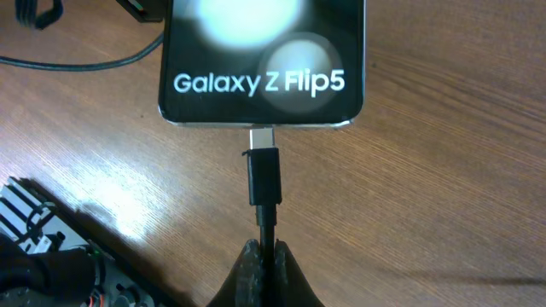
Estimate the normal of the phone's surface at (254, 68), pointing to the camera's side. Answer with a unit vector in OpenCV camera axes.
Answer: x=-0.08, y=-0.01, z=-1.00
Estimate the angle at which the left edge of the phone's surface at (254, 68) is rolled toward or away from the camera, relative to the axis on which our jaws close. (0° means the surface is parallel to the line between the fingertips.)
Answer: 5 deg away from the camera
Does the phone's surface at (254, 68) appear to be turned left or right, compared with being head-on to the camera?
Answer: left
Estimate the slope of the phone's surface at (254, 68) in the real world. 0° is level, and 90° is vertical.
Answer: 15 deg
